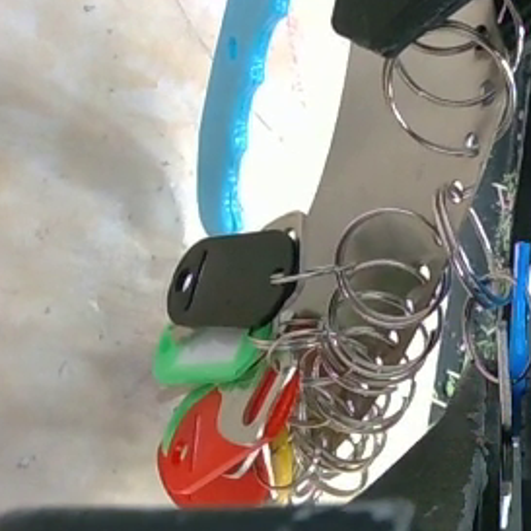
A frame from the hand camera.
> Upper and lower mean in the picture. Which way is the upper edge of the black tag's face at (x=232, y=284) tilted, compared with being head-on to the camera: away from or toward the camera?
Away from the camera.
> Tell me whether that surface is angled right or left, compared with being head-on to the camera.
Left.
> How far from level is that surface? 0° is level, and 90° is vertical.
76°.
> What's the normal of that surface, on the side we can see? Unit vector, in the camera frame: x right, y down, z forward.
x=-0.78, y=-0.31, z=-0.54
